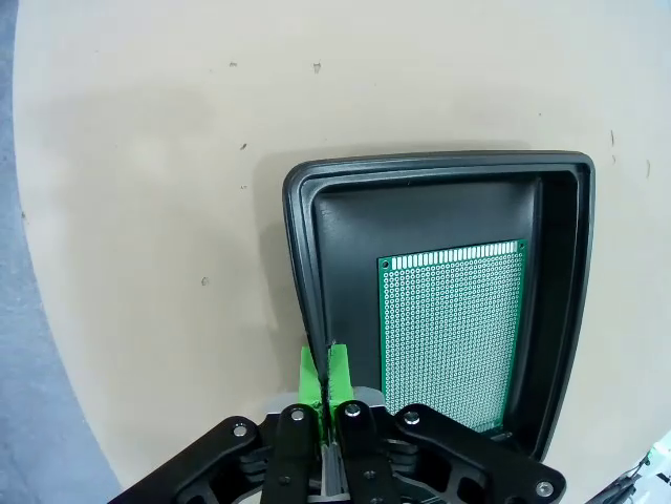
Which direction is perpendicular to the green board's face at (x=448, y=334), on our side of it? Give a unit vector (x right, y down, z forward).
(0.25, 0.23, -0.94)
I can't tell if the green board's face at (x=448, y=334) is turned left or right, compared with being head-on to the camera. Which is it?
right
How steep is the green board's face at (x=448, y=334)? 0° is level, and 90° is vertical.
1°
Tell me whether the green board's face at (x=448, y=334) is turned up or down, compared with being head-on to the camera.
down
